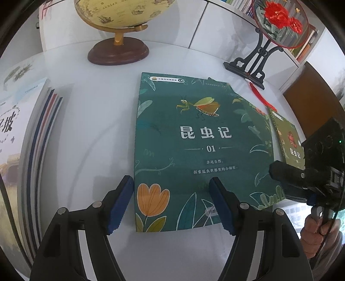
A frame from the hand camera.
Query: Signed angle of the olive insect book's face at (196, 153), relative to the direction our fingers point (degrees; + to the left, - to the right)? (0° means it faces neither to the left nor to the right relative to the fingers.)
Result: -9
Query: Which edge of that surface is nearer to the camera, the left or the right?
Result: the left edge
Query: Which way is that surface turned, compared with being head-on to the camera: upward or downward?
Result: up
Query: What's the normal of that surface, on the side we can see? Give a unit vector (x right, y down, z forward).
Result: (0.14, -0.50, -0.85)
